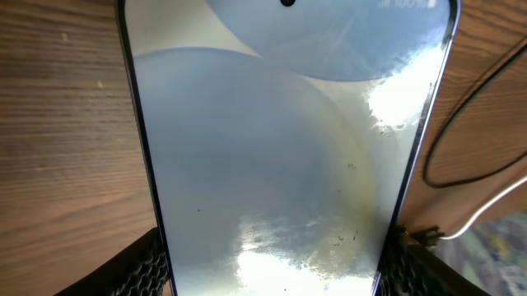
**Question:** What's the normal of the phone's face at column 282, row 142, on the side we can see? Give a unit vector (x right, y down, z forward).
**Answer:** (0.01, 0.40, -0.92)

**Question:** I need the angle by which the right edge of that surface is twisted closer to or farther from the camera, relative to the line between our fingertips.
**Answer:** Farther by 1°.

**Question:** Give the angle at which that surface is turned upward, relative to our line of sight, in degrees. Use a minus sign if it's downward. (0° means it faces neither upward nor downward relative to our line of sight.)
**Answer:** -23

